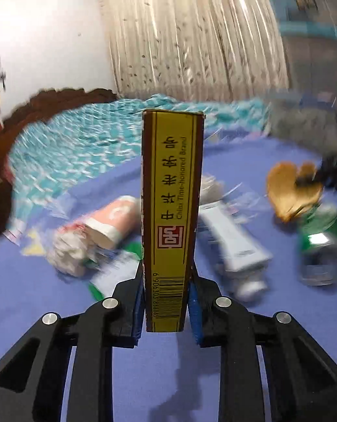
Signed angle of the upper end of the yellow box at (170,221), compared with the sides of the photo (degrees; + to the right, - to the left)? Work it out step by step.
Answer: Ends: upper (173,109); lower (166,333)
Result: 2
